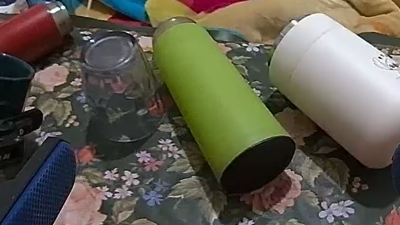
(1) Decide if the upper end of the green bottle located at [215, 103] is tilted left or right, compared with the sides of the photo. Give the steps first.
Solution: Ends: upper [166, 20]; lower [266, 183]
Result: Left
